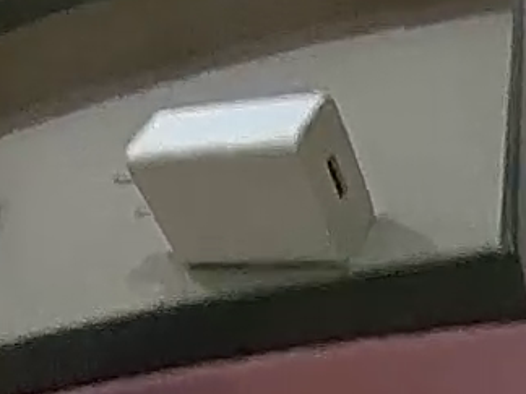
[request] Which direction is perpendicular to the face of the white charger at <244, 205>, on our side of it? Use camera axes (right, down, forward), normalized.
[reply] x=-0.39, y=0.60, z=-0.70
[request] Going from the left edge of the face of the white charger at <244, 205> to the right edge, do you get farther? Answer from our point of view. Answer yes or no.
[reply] no
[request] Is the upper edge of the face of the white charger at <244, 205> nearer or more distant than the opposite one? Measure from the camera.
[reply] nearer
